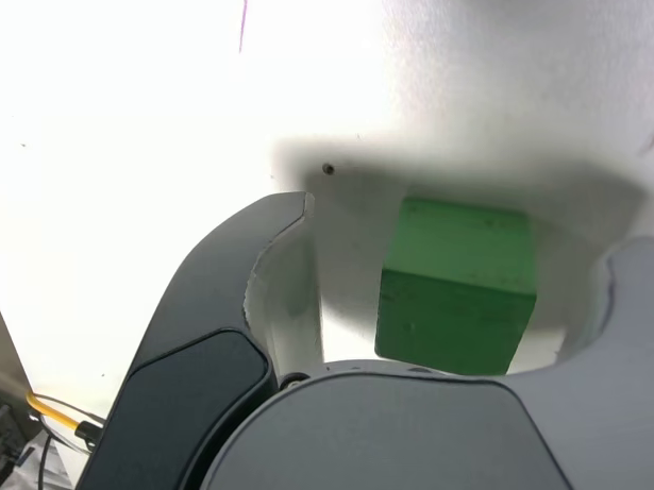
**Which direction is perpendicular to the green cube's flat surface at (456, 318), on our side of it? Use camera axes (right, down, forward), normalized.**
[-0.22, 0.53, -0.82]

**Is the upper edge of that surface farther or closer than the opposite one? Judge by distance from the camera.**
closer

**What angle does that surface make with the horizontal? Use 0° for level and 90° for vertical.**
6 degrees

